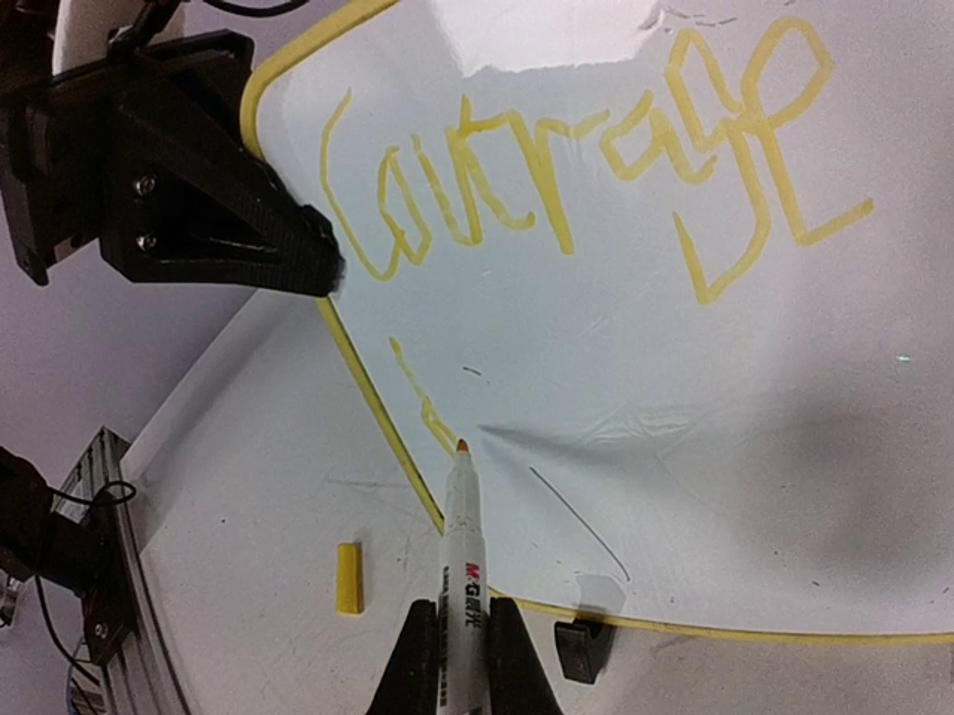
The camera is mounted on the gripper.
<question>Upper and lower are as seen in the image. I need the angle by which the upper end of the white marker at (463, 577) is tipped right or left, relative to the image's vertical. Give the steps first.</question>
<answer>Ends: upper (461, 440); lower (465, 714)
Result: Left by 1°.</answer>
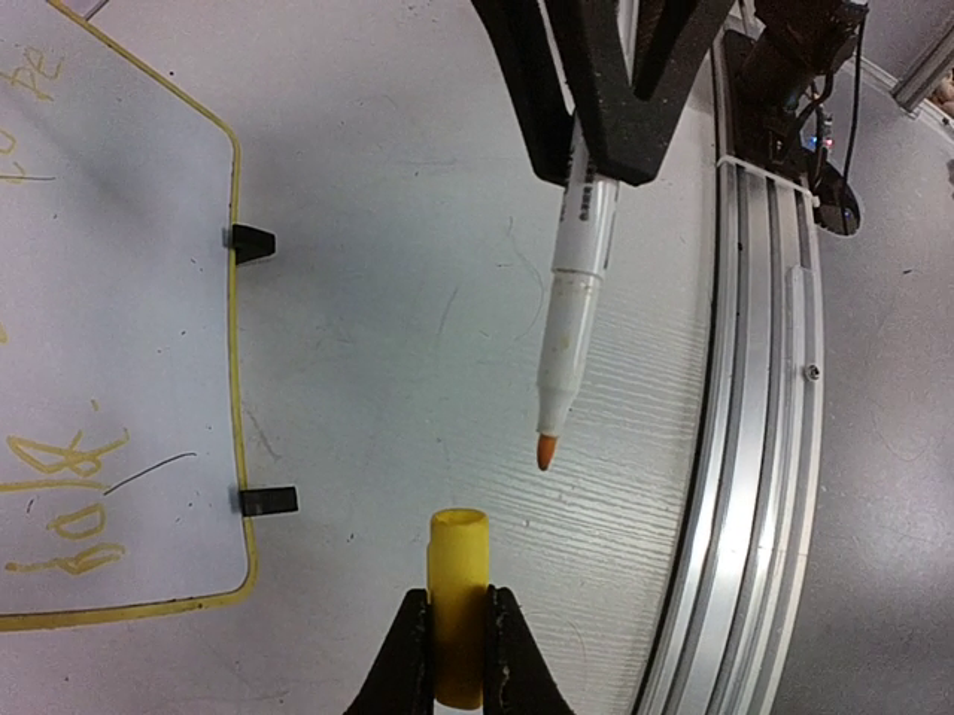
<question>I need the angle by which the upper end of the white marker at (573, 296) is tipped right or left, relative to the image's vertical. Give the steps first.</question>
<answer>Ends: upper (598, 122); lower (541, 469)
Result: Right by 9°.</answer>
